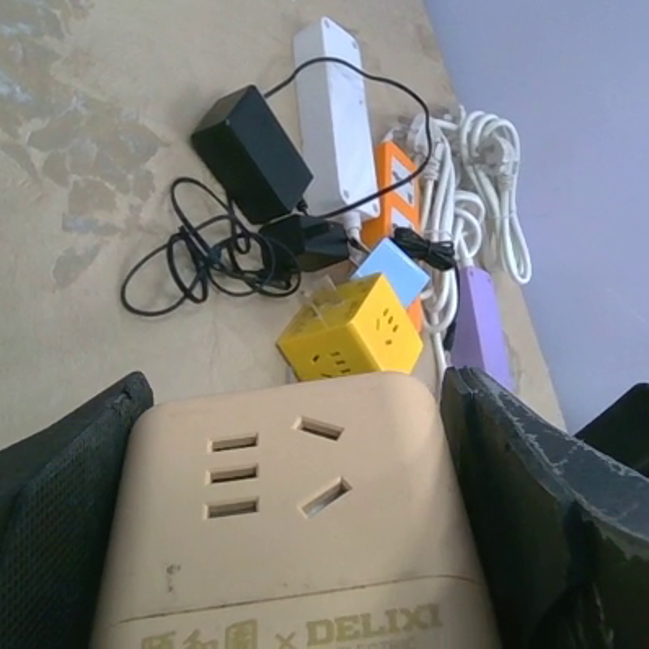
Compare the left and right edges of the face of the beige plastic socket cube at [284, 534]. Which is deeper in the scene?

the left edge

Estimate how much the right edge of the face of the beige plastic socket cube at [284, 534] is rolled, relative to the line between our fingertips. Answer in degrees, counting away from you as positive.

-5

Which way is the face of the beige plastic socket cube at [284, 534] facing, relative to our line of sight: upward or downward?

up

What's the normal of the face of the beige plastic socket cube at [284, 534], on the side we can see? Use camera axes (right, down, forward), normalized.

[-0.09, -0.75, -0.66]

